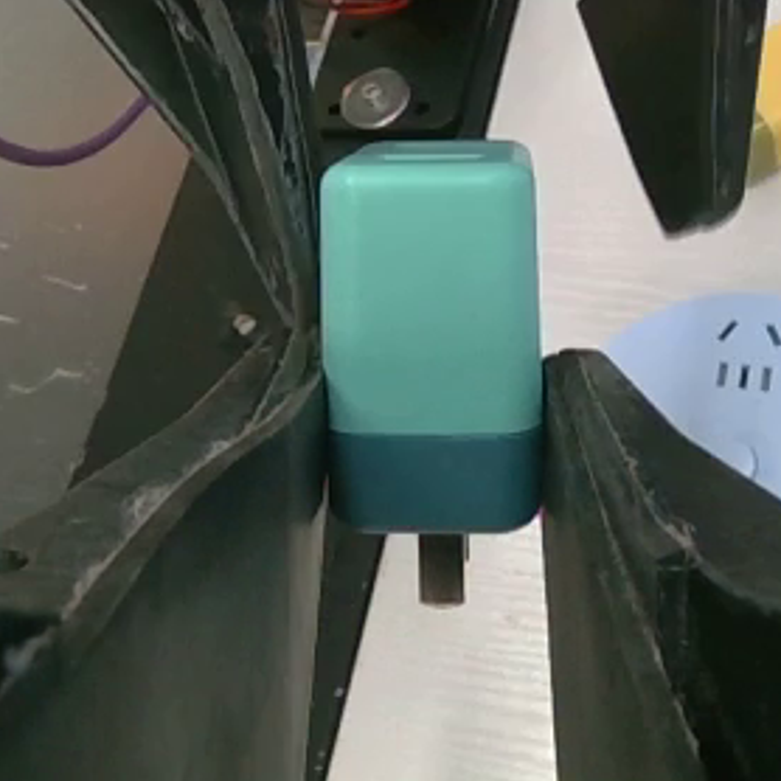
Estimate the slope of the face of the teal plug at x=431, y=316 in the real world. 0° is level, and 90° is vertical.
37 degrees
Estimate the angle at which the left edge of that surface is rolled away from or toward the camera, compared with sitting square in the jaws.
away from the camera by 4 degrees
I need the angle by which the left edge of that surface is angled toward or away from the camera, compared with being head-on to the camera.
away from the camera by 5 degrees
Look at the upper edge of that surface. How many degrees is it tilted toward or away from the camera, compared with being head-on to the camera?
toward the camera by 8 degrees
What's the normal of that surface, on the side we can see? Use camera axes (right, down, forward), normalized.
[-0.12, 0.20, -0.97]
